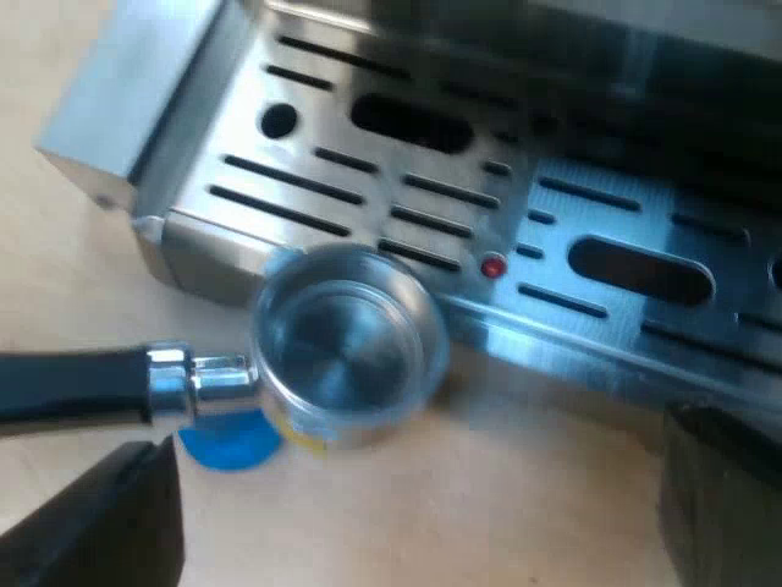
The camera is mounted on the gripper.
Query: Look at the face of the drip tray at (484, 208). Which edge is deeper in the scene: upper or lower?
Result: The upper edge
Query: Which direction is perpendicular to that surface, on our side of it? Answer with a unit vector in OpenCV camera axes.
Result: (-0.11, -0.33, -0.94)
